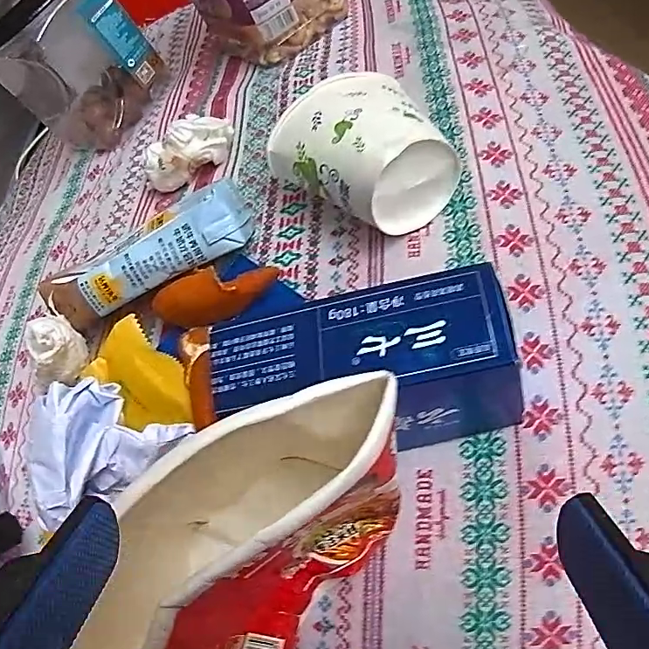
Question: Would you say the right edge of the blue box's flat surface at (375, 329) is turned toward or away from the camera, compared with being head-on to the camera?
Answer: Toward.

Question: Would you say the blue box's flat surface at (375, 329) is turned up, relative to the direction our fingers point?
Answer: Yep.

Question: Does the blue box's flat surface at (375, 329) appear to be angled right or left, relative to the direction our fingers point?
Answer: Left.

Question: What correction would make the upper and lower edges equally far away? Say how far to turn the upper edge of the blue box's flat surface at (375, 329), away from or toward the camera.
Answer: Turn it 26 degrees toward the camera.

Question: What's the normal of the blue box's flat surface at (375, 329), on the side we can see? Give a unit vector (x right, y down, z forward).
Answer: [-0.34, -0.43, -0.84]

